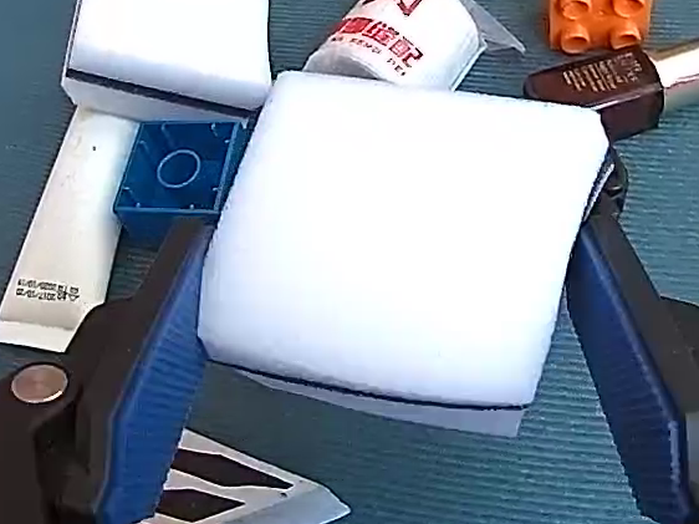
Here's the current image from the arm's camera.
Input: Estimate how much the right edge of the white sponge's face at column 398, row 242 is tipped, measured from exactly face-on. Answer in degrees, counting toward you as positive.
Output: 6
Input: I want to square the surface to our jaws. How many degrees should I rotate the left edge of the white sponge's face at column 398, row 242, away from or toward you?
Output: Turn it toward me by 6°.
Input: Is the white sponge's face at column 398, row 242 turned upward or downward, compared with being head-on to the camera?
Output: Up.
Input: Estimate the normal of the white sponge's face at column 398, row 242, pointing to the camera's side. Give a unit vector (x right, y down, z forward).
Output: x=-0.15, y=-0.33, z=-0.93
